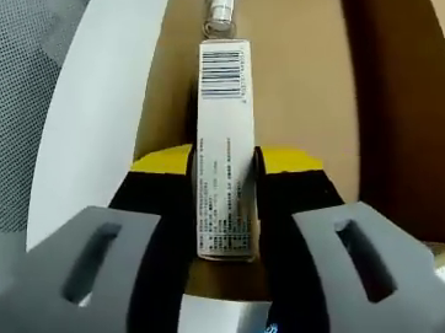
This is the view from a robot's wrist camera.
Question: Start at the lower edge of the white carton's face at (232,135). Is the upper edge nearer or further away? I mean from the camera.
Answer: further away

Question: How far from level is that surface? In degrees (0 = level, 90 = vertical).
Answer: 3°

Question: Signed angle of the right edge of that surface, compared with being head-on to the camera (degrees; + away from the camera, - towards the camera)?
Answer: -2

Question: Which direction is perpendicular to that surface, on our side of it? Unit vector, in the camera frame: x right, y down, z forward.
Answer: (-0.07, -0.09, -0.99)

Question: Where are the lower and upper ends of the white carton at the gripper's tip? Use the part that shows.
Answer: (222,260) and (227,41)

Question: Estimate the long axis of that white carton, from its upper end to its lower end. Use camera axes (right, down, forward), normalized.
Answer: (-0.03, 1.00, -0.09)

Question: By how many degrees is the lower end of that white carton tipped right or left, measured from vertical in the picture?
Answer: left by 1°

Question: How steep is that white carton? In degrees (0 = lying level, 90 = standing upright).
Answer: 3°

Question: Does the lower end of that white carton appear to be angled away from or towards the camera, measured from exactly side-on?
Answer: towards the camera

